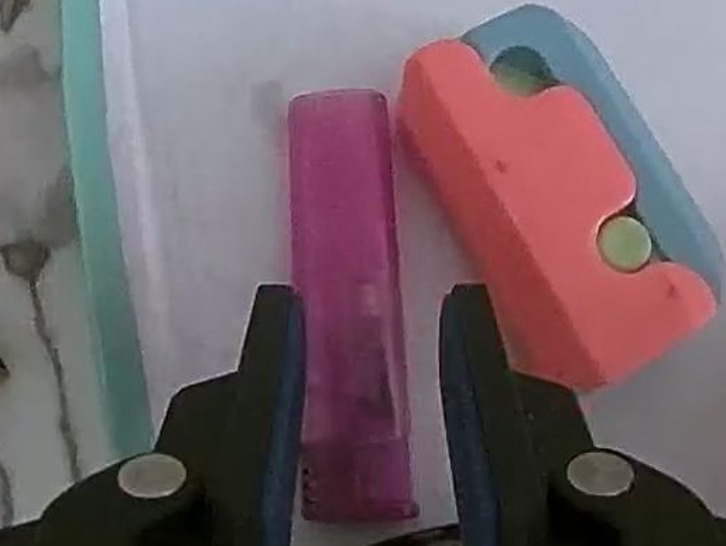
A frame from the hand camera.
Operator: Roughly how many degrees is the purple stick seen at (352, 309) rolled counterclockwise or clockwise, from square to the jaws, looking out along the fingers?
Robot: Counterclockwise by 7°.
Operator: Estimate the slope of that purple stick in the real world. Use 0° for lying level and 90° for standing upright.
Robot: 0°.
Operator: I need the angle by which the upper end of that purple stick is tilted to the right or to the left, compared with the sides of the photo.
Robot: To the left by 5°.
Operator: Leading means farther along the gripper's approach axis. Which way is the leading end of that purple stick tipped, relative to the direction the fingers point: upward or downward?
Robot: Upward.
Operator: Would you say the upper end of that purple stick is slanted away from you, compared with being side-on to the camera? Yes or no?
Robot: Yes.
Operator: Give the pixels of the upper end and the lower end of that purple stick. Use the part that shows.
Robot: (332, 90) and (374, 527)
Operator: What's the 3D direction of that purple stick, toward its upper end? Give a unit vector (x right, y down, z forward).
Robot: [-0.10, -0.98, 0.20]
